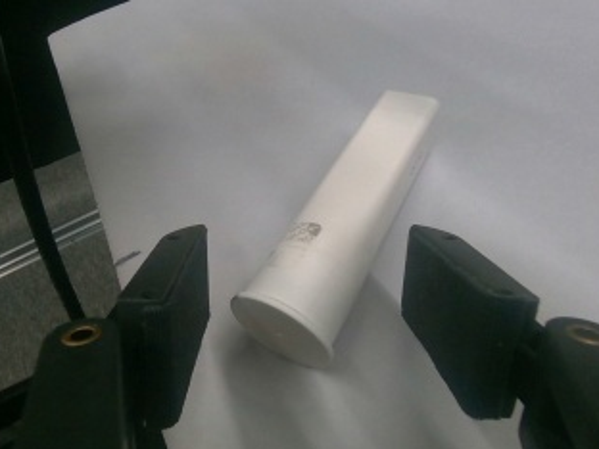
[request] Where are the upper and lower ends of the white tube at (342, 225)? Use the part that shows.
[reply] (419, 92) and (270, 349)
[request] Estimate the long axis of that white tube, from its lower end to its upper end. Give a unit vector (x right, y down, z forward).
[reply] x=0.45, y=-0.69, z=0.57
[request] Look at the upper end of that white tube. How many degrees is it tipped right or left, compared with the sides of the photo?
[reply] 30 deg right
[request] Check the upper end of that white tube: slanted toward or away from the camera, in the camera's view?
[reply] away from the camera
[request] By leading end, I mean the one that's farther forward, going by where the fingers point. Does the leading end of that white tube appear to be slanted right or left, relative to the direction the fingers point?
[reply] right
